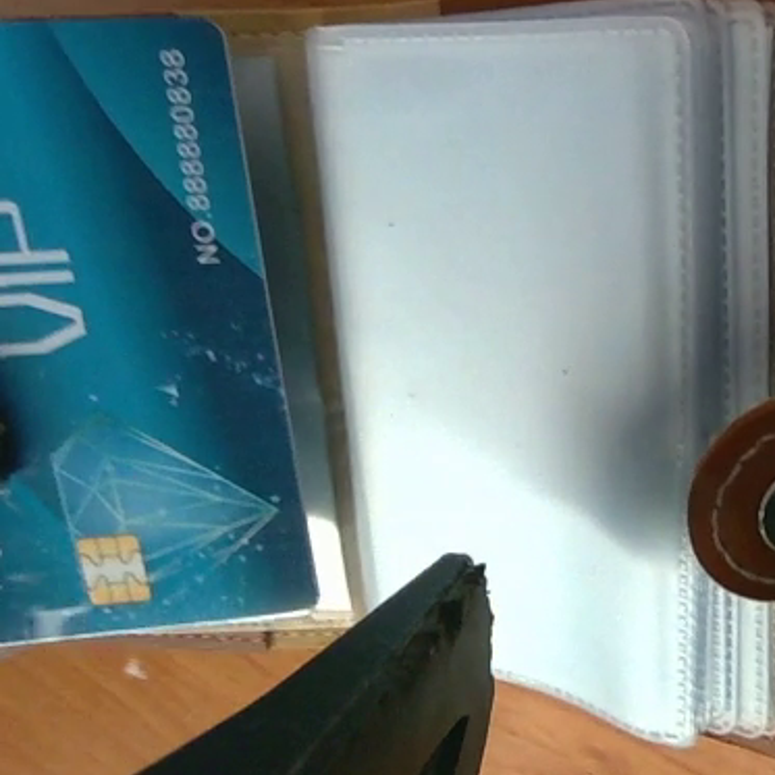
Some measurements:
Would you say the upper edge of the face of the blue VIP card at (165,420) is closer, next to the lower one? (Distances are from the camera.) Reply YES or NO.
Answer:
YES
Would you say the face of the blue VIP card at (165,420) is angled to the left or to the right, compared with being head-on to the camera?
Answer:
to the left
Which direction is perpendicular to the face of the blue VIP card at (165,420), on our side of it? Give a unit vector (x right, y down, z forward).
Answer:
x=-0.24, y=0.34, z=-0.91
